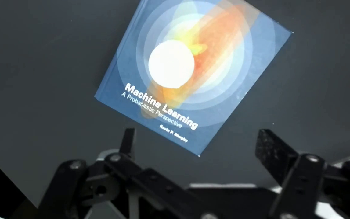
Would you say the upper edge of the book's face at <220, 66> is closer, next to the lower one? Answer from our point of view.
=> yes
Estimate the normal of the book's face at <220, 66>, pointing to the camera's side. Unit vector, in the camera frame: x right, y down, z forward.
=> (-0.01, 0.34, -0.94)
